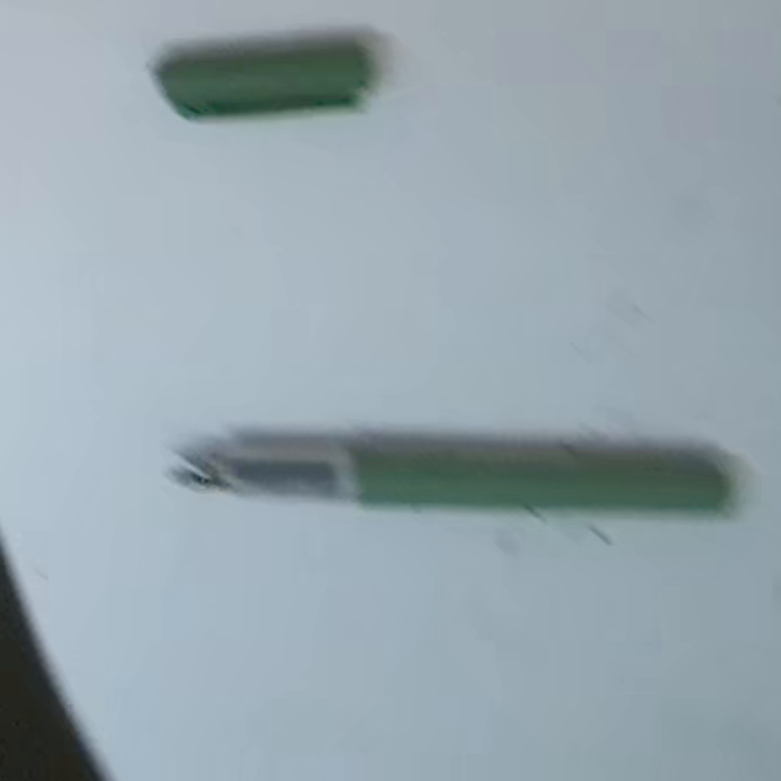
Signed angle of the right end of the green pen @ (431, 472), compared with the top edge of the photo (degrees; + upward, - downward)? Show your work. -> Ends: right (739, 485); left (171, 459)
Result: -3
